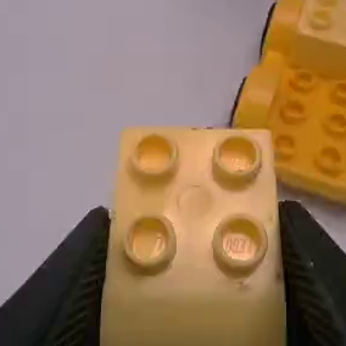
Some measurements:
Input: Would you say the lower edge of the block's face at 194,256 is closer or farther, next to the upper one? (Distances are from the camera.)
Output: Closer
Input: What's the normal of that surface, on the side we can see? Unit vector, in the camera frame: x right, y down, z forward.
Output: [-0.03, -0.31, -0.95]
